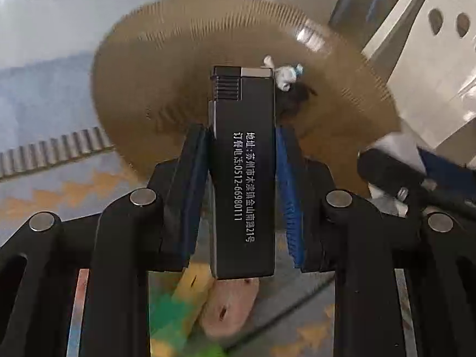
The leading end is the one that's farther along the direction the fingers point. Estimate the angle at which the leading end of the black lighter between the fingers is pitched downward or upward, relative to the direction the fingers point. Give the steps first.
Ends: upper (243, 65); lower (244, 282)
Axis, lower to upper (right, down, forward): (-0.01, -0.98, -0.18)
Fingers: (-0.01, -0.61, 0.79)
Result: 63° up

